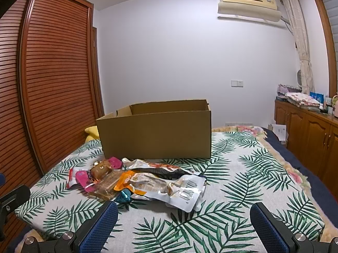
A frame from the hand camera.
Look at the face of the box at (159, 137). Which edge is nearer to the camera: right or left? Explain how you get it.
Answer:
Normal (right, down, forward): [-0.18, 0.31, -0.93]
Result: Right.
